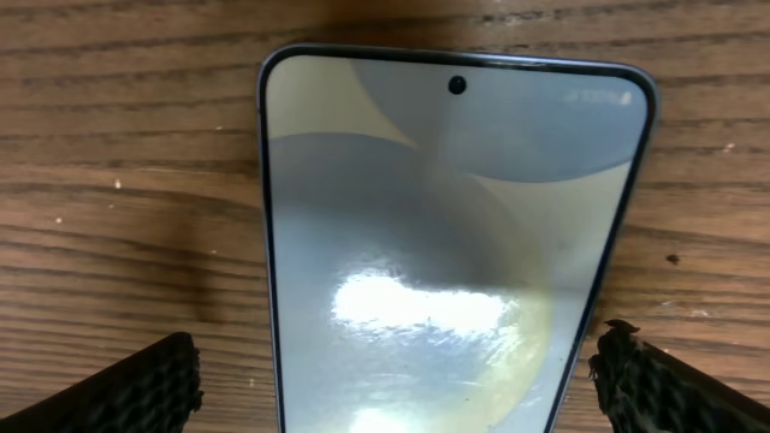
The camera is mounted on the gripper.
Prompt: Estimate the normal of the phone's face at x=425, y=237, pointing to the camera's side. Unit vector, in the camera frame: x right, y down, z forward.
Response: (-0.05, 0.38, -0.92)

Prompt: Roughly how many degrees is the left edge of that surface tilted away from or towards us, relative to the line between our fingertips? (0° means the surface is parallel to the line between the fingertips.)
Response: away by 3 degrees

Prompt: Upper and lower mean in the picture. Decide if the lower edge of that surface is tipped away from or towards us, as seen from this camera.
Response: away

